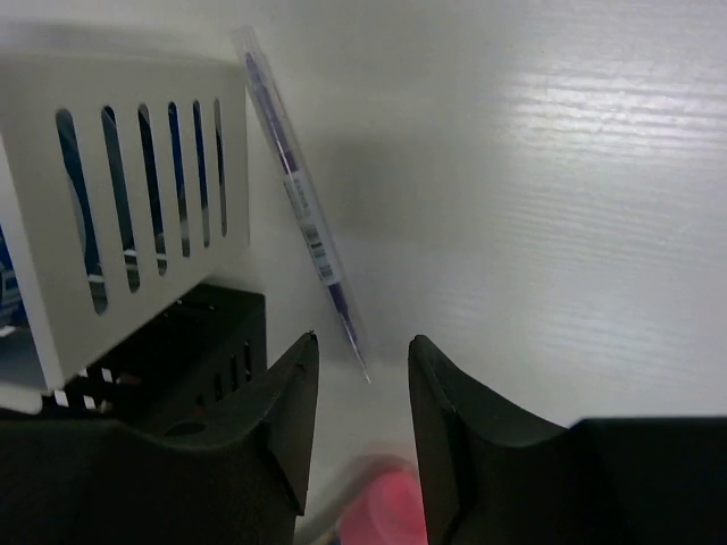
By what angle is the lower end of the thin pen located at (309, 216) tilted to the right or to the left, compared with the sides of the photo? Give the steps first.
Ends: lower (369, 381); upper (242, 28)
Result: 20 degrees to the right

